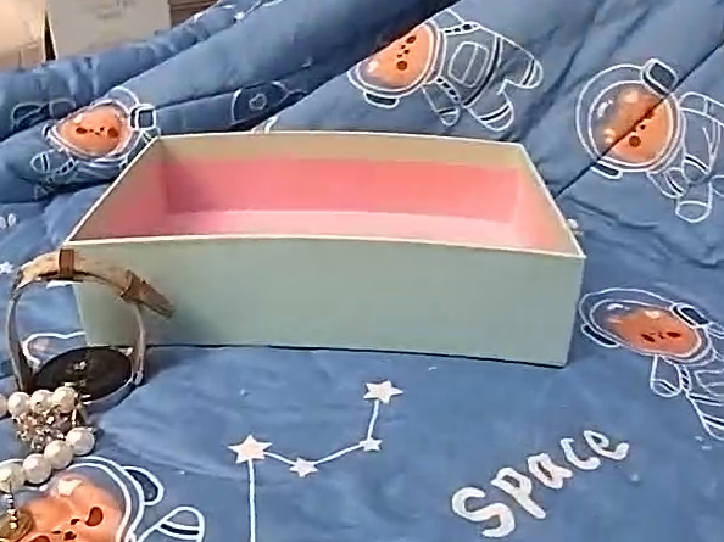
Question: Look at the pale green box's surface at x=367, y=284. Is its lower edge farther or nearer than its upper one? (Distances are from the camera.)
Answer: farther

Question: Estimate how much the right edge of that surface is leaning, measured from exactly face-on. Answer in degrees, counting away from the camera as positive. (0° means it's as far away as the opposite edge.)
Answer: -1

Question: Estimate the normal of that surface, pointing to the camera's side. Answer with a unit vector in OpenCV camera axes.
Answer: x=-0.03, y=0.42, z=-0.91

